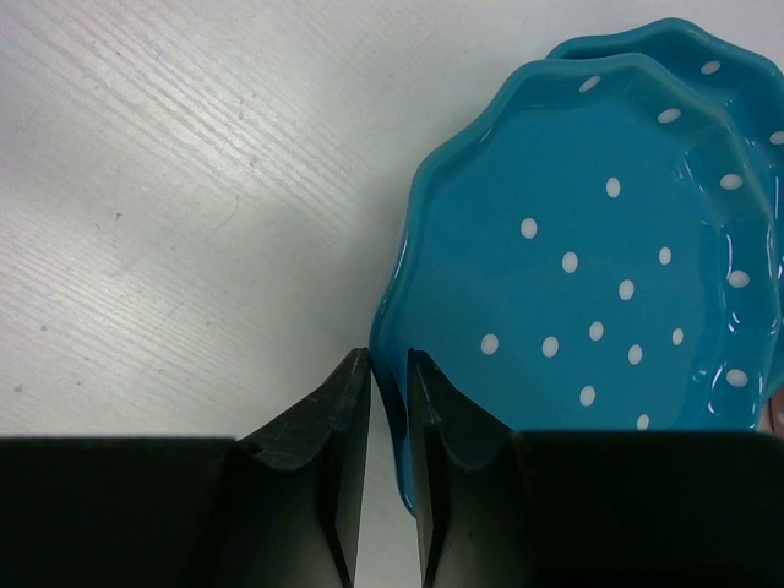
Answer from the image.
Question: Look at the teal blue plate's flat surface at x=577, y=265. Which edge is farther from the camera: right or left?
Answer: Right

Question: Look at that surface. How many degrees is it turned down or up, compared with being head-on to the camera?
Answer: 5° down

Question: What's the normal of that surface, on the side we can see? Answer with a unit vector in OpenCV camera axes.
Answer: [0.36, 0.12, -0.93]

